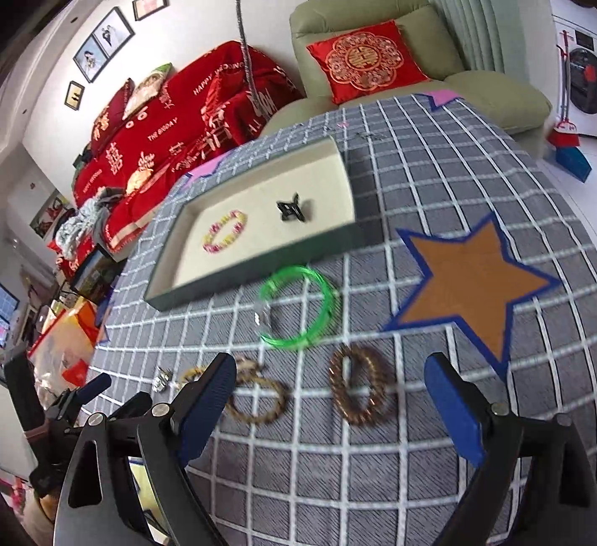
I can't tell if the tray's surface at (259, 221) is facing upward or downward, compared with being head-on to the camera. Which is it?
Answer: up
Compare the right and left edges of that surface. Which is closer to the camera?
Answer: right
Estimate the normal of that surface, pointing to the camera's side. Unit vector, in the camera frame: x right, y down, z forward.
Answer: x=-0.41, y=-0.56, z=-0.72
